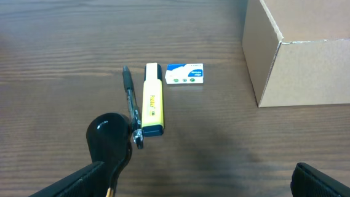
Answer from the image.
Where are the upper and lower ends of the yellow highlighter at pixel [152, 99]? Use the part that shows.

[152, 62] and [153, 136]

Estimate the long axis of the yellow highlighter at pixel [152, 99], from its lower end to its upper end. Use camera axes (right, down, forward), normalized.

(-0.07, -0.77, 0.63)

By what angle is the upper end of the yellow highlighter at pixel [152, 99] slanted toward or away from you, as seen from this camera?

40° away from me

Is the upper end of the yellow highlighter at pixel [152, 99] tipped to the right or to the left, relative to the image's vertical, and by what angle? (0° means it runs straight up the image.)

1° to the left

